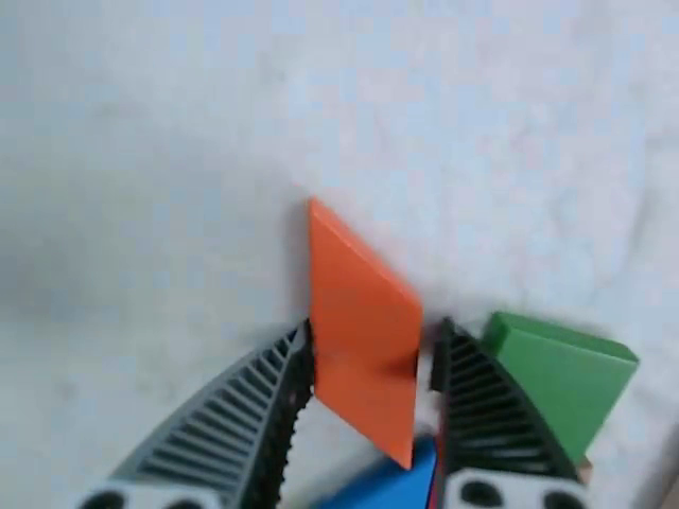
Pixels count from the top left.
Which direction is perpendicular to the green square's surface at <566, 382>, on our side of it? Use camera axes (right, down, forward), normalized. x=-0.02, y=0.39, z=-0.92
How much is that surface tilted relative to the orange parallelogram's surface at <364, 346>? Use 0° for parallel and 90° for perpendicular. 5°
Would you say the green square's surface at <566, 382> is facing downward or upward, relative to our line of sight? Downward
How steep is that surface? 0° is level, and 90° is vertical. 1°
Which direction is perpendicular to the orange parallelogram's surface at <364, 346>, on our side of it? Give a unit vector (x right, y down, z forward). x=-0.11, y=0.38, z=-0.92
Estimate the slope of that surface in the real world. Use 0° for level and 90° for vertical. 6°
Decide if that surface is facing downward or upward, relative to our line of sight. Downward
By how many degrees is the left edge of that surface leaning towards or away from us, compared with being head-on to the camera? Away from us by 4°
